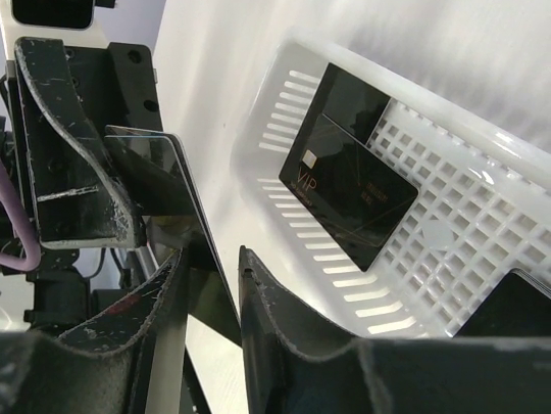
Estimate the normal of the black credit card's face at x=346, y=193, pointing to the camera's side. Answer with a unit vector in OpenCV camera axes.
(-0.81, -0.05, -0.58)
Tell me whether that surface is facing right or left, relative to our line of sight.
left
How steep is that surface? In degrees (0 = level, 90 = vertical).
2 degrees
